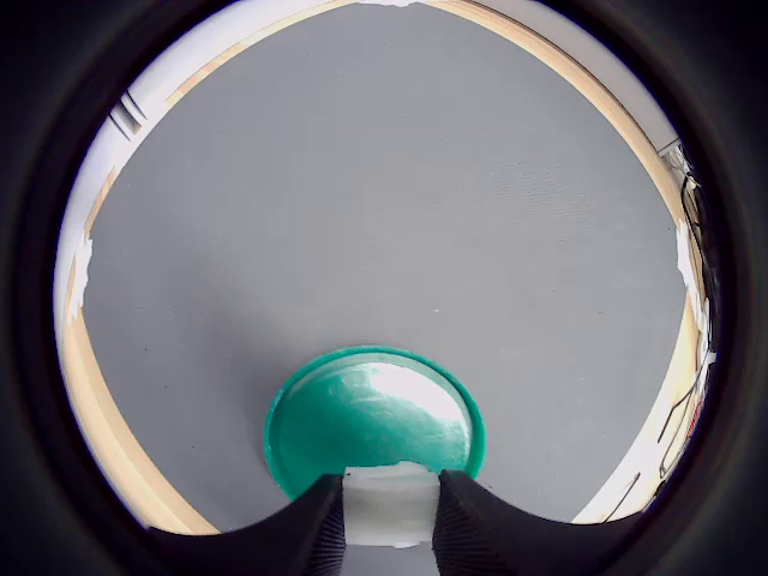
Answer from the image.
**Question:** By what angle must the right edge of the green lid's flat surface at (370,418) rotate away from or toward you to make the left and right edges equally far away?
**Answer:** 0 degrees

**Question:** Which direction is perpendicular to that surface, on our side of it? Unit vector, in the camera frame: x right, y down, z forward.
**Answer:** [0.03, -0.13, -0.99]

